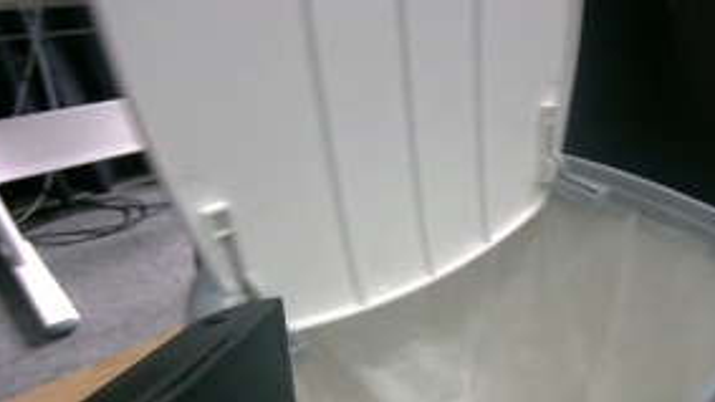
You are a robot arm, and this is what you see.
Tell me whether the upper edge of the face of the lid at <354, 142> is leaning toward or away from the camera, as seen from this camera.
toward the camera

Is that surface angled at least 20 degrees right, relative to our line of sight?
yes

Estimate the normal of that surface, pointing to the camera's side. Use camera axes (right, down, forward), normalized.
[0.55, 0.26, -0.79]

